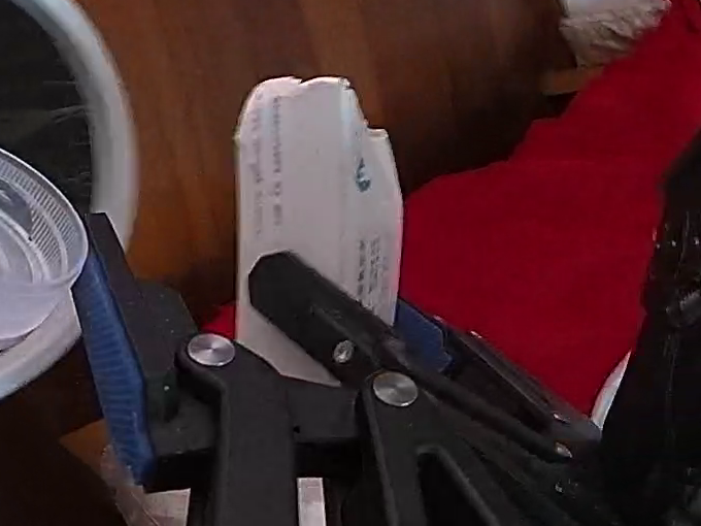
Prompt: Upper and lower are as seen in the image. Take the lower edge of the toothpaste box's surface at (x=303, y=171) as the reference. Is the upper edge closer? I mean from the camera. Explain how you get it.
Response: Normal (right, down, forward): x=0.01, y=0.33, z=-0.94
Result: Yes

